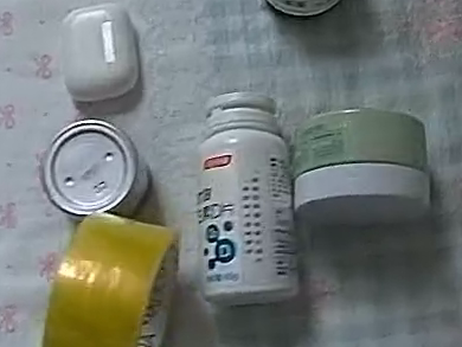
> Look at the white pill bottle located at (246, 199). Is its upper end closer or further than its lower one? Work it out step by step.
Ends: upper (242, 92); lower (249, 306)
Axis, lower to upper (right, down, forward): (-0.03, -0.95, 0.31)
Result: further
